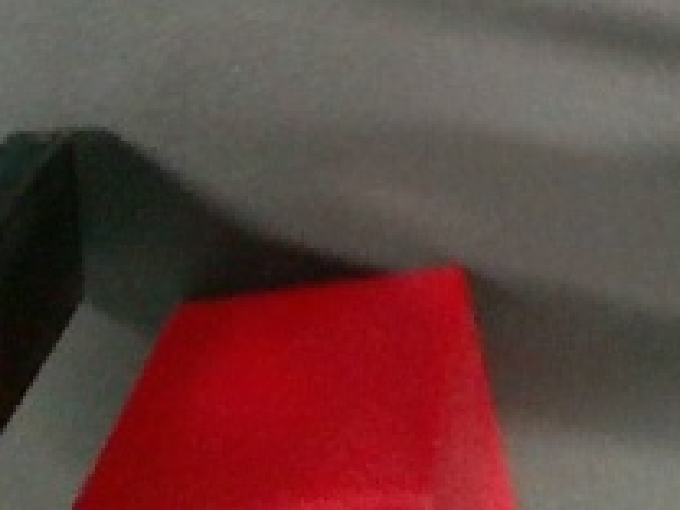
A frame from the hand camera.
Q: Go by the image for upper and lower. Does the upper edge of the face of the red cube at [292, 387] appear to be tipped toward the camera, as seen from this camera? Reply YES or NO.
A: NO
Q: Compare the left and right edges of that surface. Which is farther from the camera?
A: Left.
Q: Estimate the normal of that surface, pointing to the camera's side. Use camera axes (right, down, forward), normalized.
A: x=-0.16, y=-0.80, z=-0.57
